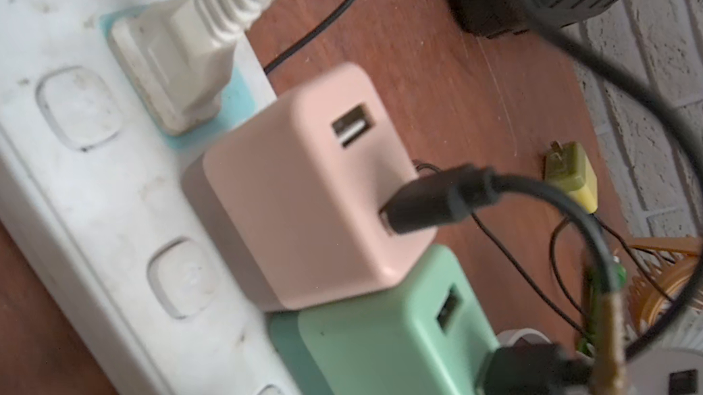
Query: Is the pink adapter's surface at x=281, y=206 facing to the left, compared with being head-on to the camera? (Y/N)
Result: Y
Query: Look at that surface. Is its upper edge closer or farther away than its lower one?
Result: Closer.
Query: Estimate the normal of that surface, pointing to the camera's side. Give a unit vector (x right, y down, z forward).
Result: (-0.46, 0.37, -0.81)
